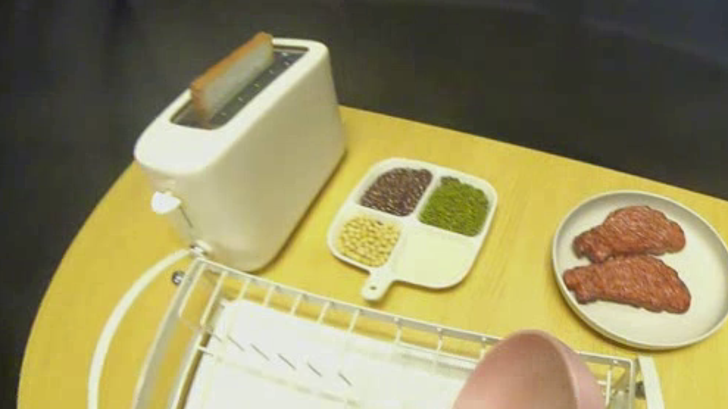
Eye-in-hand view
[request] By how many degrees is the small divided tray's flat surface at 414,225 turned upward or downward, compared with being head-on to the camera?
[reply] upward by 38°
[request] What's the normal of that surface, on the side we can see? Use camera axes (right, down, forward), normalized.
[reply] (-0.16, -0.66, -0.74)
